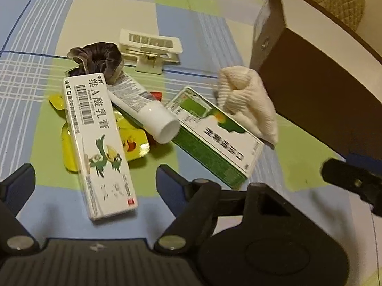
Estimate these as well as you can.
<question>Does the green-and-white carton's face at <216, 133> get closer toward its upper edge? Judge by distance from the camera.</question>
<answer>No</answer>
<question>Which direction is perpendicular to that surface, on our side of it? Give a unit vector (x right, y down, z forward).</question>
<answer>x=0.37, y=-0.52, z=-0.77</answer>
